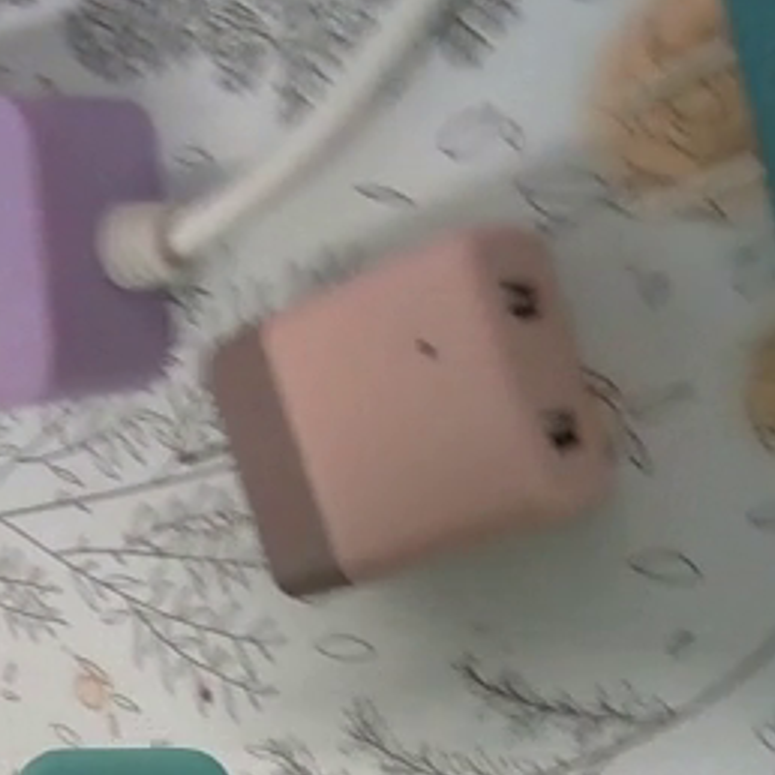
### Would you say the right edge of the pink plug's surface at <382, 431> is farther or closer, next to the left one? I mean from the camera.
closer

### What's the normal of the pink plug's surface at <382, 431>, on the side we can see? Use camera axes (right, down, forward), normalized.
[-0.43, 0.09, -0.90]

